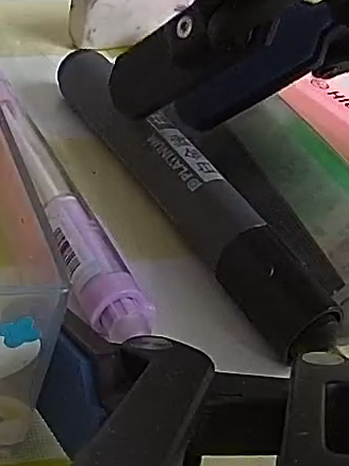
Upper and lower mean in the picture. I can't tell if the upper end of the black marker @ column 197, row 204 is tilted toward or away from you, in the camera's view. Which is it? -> away from me
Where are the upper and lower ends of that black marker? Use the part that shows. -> column 58, row 66 and column 328, row 347
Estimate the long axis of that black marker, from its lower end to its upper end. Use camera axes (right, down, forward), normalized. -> (-0.56, -0.61, 0.56)
